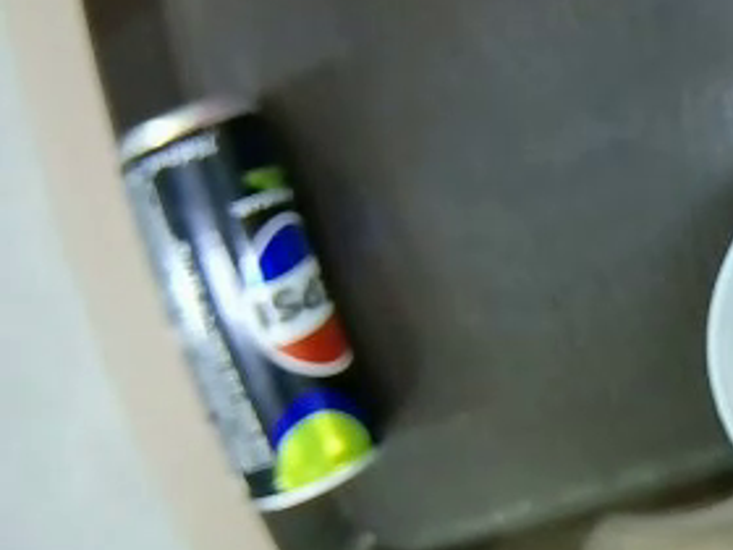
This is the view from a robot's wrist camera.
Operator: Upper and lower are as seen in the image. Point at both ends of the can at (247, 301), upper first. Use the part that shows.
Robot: (181, 107) and (329, 489)
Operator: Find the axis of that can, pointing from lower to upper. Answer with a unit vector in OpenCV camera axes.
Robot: [-0.37, -0.93, -0.05]
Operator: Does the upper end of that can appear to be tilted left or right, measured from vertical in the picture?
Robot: Left.
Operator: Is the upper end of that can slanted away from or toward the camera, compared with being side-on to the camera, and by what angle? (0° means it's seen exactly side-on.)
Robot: Toward the camera by 2 degrees.
